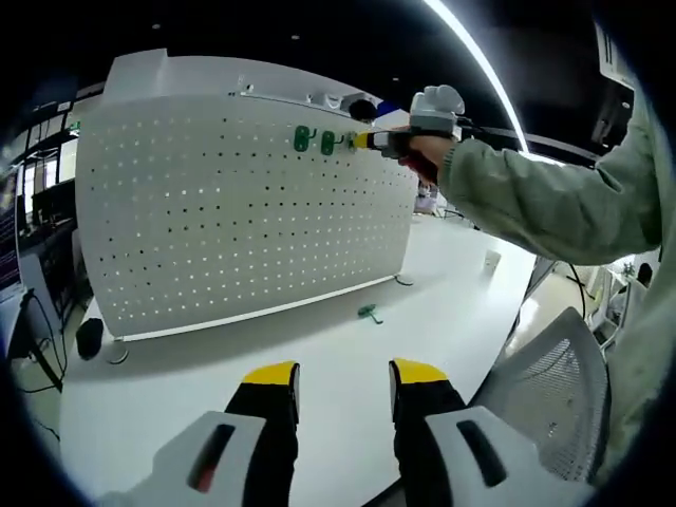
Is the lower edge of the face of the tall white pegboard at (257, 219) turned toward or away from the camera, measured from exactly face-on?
away from the camera
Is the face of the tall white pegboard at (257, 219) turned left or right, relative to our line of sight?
right
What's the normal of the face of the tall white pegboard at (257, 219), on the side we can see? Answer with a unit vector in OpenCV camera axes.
(0.59, 0.34, -0.73)
